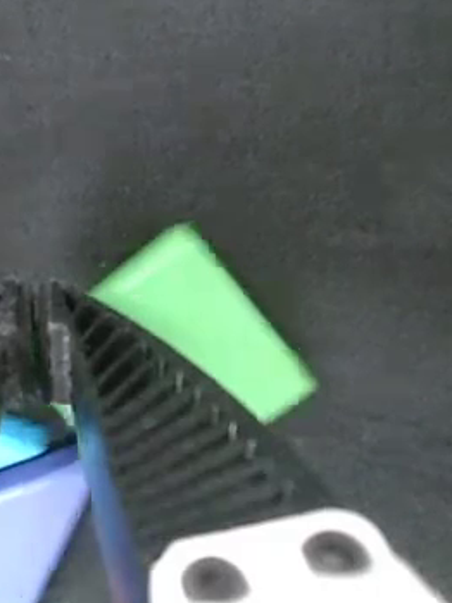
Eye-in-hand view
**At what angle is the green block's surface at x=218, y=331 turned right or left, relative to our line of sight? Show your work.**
Normal (right, down, forward): x=0.15, y=0.28, z=-0.95
Result: 8 deg right

